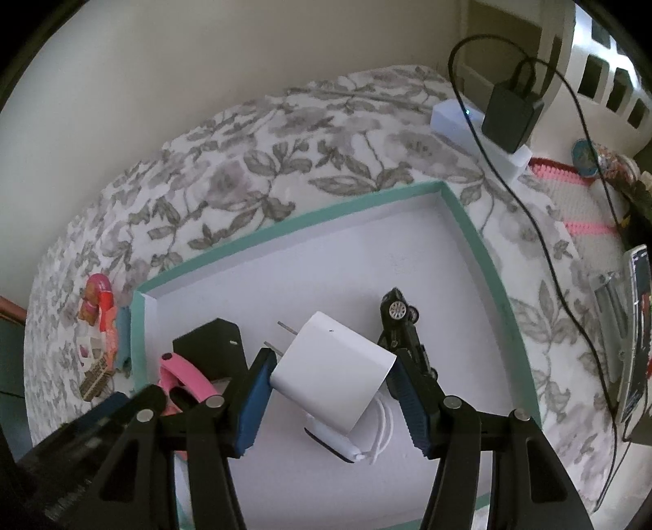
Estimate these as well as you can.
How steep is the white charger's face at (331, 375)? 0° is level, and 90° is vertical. 4 deg
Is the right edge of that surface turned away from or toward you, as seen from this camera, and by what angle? toward me by 6 deg
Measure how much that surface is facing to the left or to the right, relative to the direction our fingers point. to the left by 8 deg
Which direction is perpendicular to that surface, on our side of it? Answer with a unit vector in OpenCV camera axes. [-0.13, -0.44, -0.89]
